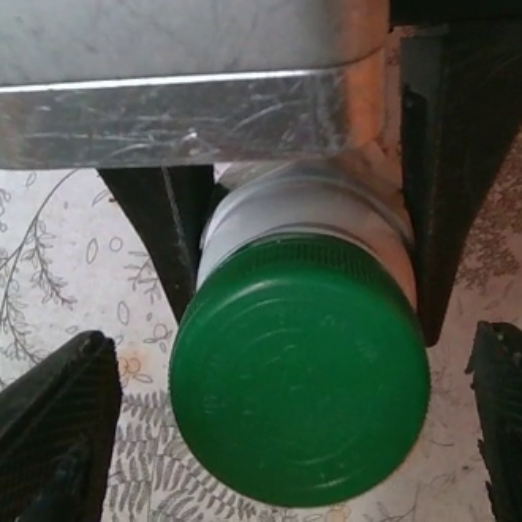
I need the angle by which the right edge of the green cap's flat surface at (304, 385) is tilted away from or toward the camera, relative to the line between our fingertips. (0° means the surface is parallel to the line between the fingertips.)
Toward by 2°

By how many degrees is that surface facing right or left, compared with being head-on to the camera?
Left by 1°

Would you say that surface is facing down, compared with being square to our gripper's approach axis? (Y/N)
N

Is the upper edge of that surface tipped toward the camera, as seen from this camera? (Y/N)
Y

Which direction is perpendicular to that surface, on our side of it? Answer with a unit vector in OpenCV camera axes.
[-0.07, 0.31, -0.95]

